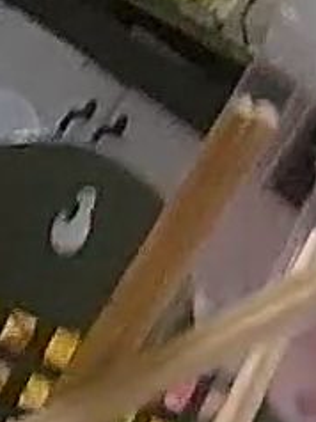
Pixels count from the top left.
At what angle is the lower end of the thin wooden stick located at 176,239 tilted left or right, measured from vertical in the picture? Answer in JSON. {"direction": "left", "degrees": 31}
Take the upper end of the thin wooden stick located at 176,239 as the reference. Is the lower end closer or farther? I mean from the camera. Farther
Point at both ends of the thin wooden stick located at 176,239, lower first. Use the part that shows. 88,379 and 259,98
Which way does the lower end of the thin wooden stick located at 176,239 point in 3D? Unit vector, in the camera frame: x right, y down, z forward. x=-0.51, y=0.82, z=0.25
